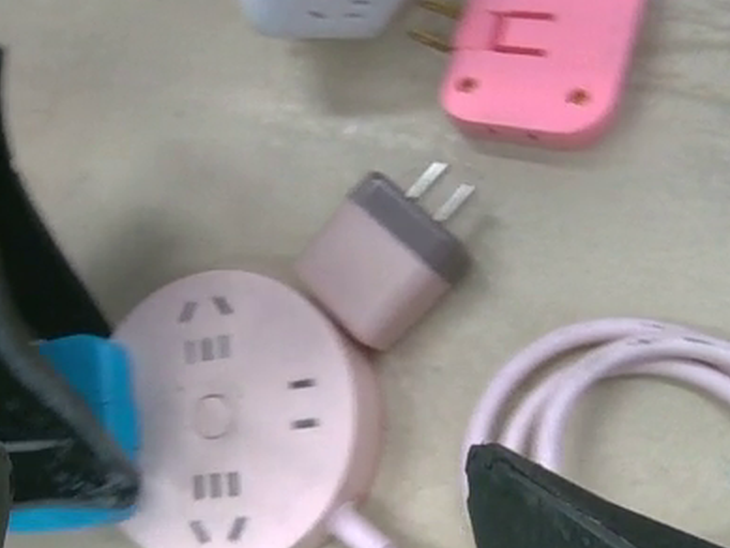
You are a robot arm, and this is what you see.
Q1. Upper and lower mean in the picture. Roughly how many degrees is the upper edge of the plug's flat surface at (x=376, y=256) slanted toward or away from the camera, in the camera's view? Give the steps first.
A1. Normal (right, down, forward): (-0.37, -0.18, -0.91)
Result: Away by 12°.

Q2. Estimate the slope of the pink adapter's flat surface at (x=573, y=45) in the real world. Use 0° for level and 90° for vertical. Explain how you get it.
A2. Normal (right, down, forward): (-0.31, -0.23, -0.92)
Up: (-0.30, -0.23, -0.93)
Result: 1°.

